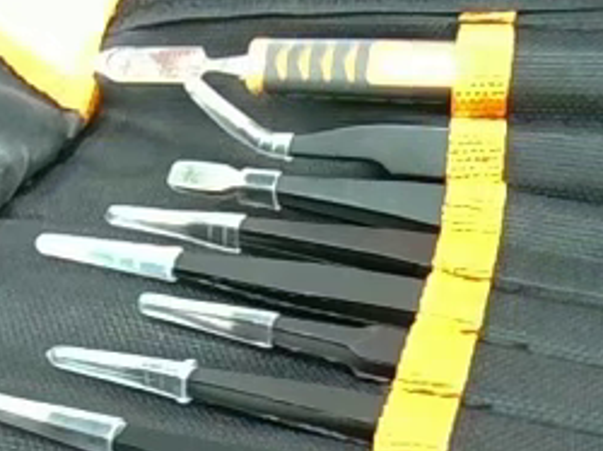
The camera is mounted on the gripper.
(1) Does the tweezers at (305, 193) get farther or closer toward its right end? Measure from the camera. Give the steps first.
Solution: Ends: right (441, 212); left (169, 174)
Axis, left to right (right, down, forward): [0.95, 0.14, -0.26]
Result: Closer
